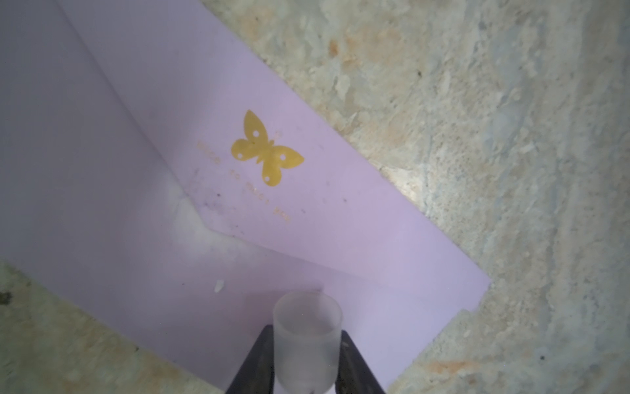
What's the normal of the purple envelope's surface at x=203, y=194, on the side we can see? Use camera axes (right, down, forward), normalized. (0.13, 0.11, -0.98)
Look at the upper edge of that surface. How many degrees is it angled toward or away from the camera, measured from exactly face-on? toward by 6°
